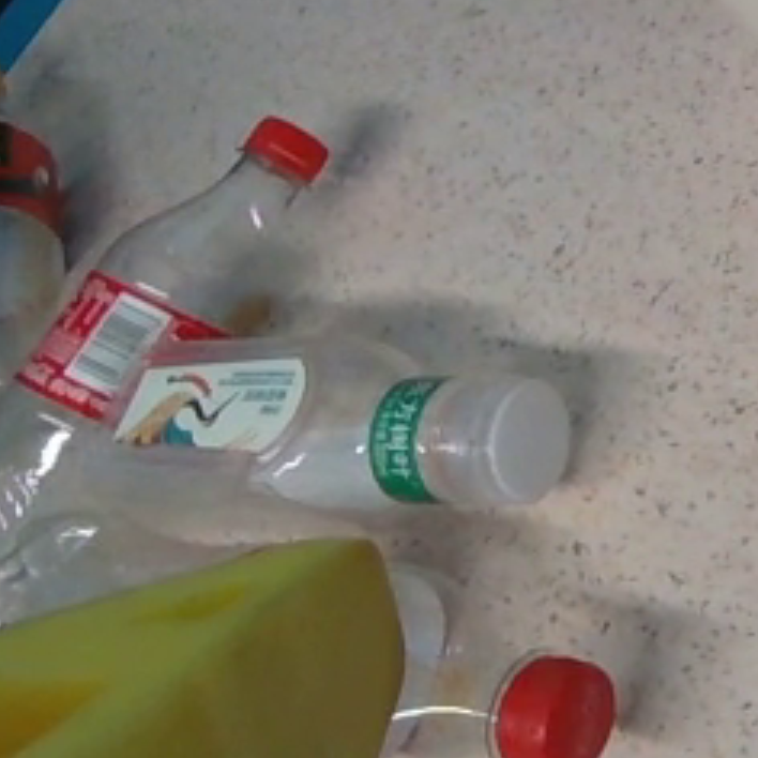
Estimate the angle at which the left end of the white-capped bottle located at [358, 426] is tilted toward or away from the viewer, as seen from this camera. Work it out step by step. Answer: Ends: left [121, 392]; right [568, 457]
Axis, right to left (right, down, forward): (-0.78, -0.14, 0.61)
Result: 39 degrees away.
